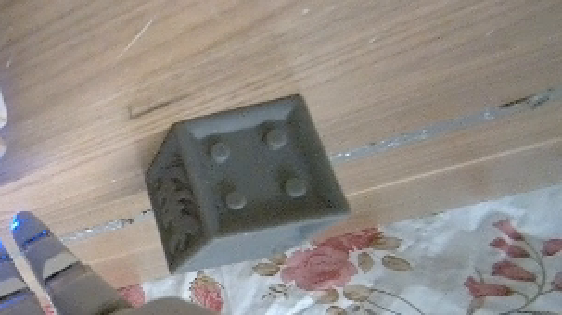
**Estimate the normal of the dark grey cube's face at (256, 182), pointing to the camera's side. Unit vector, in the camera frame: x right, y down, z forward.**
[0.41, -0.48, -0.78]

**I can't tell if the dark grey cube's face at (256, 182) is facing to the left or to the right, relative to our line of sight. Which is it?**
to the right

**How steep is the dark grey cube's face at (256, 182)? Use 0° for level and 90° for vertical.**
87 deg

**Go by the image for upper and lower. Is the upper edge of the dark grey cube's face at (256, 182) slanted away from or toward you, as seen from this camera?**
away from me

